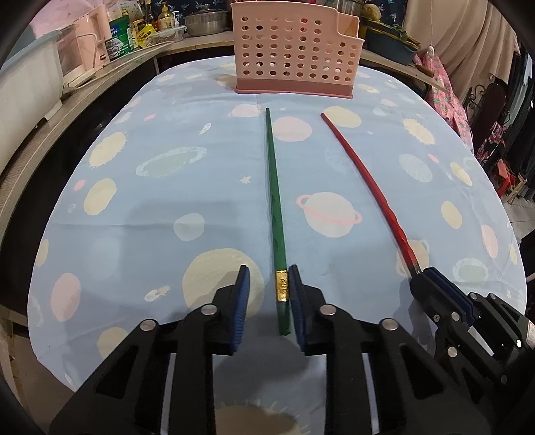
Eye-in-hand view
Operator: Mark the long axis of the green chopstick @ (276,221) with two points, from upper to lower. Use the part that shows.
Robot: (267,107) and (284,335)
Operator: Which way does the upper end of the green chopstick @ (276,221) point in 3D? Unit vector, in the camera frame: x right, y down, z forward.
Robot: (-0.04, -0.85, 0.53)
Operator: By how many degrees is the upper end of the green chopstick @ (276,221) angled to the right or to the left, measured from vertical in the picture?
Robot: to the left by 4 degrees
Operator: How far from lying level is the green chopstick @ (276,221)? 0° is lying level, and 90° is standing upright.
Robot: 0 degrees
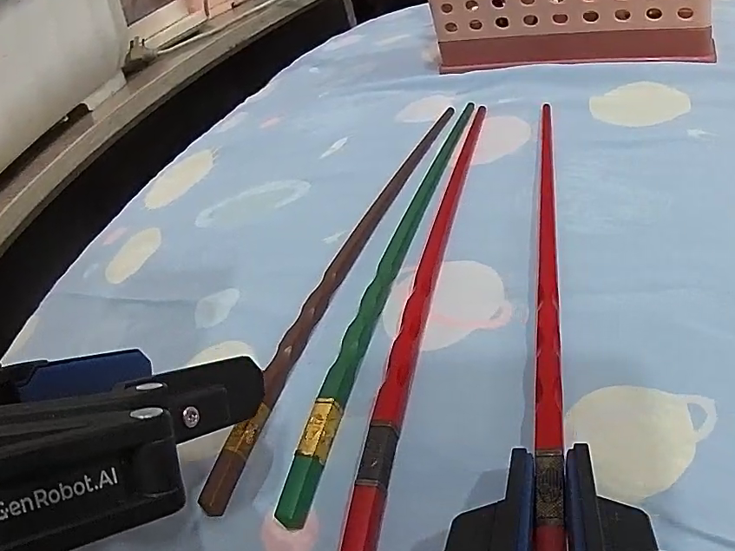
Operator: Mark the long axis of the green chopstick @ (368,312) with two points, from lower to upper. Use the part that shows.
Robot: (285,528) and (472,104)
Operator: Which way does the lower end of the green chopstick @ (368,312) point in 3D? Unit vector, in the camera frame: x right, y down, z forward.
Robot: (-0.33, 0.67, -0.66)
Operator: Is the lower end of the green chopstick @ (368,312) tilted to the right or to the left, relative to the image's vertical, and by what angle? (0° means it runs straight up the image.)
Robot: to the left by 24 degrees
